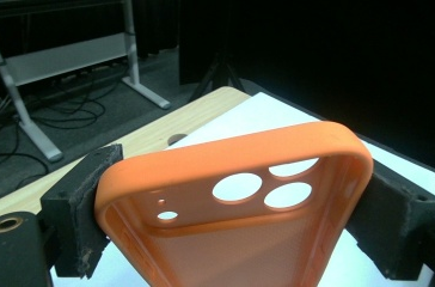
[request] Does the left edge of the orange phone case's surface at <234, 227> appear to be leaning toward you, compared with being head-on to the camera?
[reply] Yep
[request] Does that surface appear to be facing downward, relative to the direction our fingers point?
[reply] Yep
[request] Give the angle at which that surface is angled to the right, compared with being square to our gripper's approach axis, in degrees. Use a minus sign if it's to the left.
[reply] 4
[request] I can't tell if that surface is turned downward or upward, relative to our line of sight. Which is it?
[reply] Down
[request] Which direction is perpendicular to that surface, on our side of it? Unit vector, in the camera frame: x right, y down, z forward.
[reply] [0.11, 0.61, -0.78]
